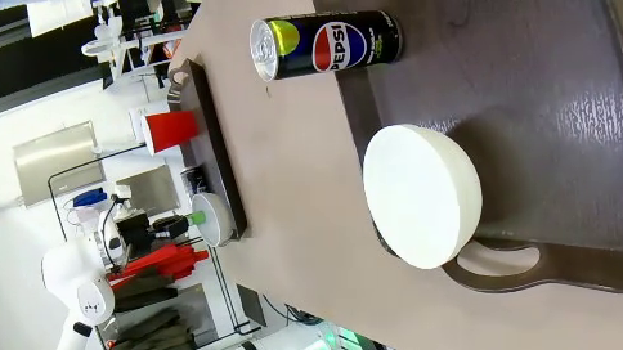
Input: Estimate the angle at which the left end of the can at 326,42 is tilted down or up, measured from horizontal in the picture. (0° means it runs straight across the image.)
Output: down by 7°
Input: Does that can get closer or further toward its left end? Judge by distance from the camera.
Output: closer
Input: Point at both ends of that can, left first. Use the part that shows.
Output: 251,54 and 402,36
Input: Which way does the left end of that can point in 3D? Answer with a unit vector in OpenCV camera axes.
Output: (-0.92, 0.23, -0.33)
